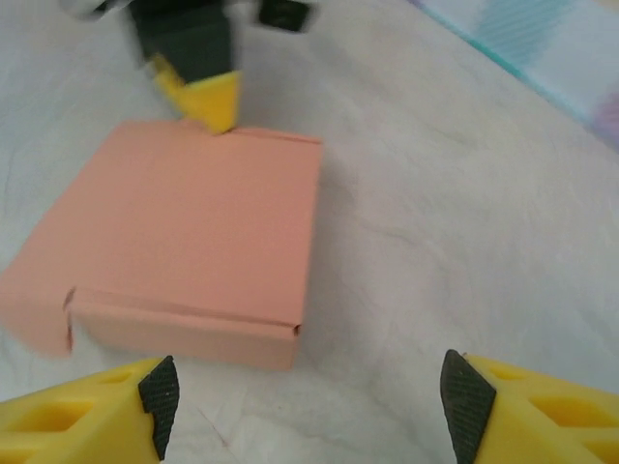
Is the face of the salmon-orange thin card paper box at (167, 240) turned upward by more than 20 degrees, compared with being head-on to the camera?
yes
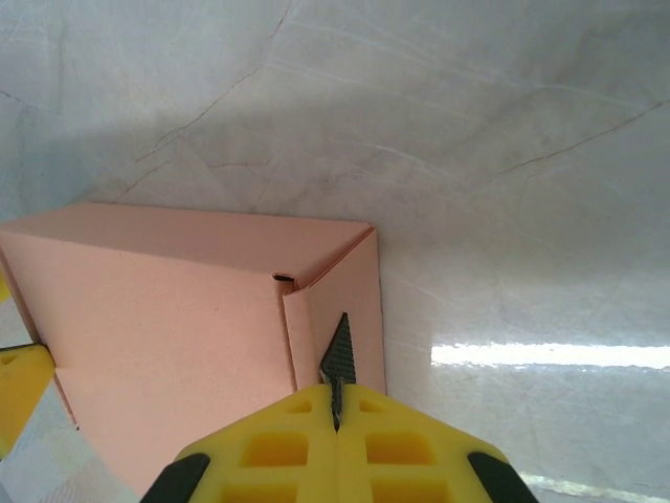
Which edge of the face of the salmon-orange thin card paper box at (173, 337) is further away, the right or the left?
left
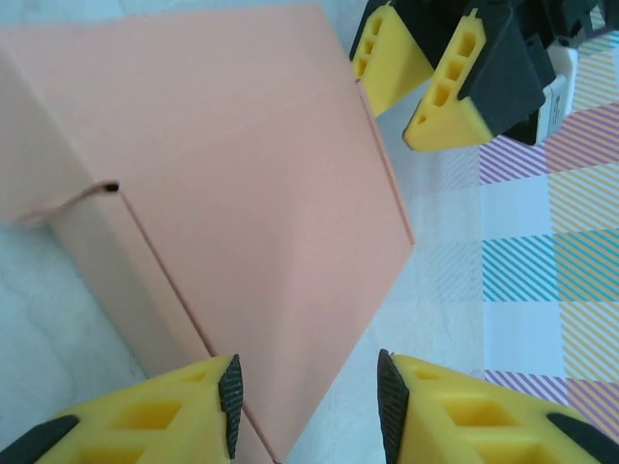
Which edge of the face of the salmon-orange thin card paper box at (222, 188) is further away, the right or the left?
right
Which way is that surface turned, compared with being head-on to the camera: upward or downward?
up
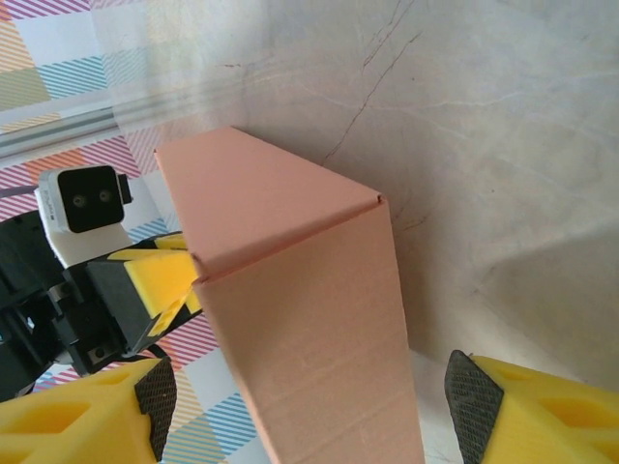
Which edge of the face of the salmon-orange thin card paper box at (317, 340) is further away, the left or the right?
right
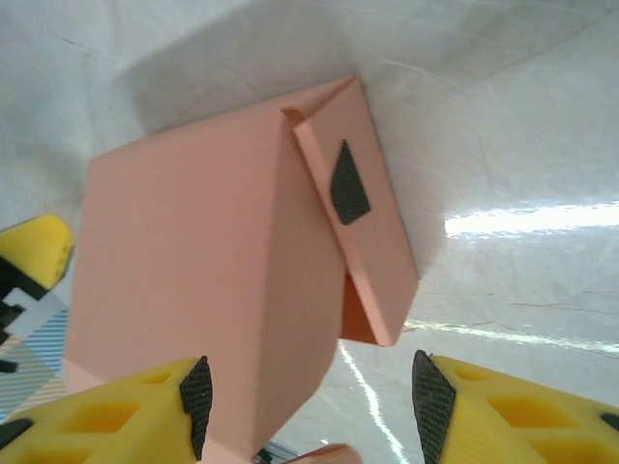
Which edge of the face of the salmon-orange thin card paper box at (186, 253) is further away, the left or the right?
left
